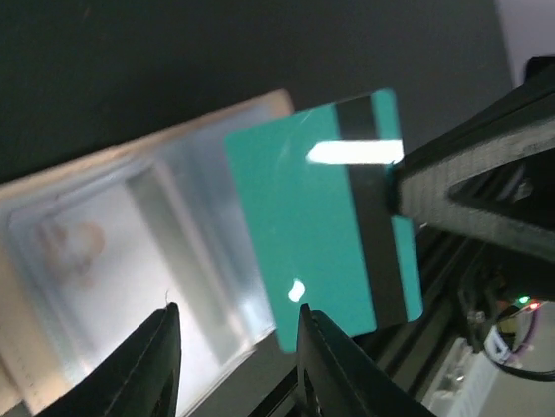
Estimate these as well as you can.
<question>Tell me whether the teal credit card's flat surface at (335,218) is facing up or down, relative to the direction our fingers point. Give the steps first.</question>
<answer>Normal (right, down, forward): (0.16, 0.31, -0.94)
Fingers: (-0.08, -0.46, 0.88)
Result: Up.</answer>
